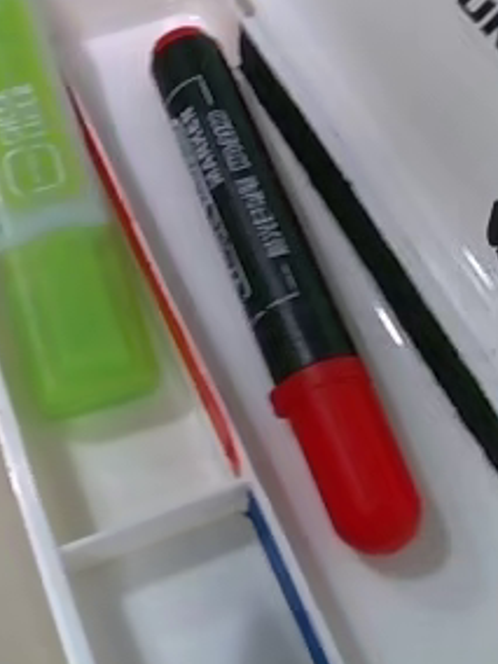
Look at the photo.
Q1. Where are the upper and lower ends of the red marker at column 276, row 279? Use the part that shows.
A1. column 174, row 31 and column 389, row 552

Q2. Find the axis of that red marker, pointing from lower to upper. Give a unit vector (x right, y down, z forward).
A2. [-0.32, -0.86, 0.40]

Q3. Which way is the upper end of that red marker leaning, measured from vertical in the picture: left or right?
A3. Left

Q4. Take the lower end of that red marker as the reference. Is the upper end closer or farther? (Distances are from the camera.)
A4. Farther

